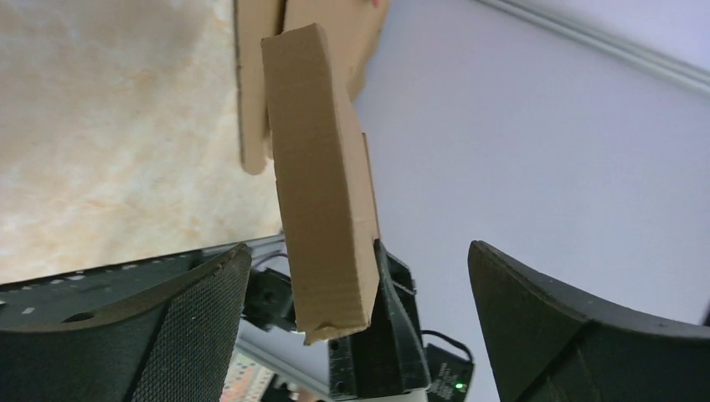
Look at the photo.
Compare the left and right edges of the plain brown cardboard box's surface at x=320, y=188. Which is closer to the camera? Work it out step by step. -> Normal (right, down, forward): (-0.15, -0.01, -0.99)
Result: right
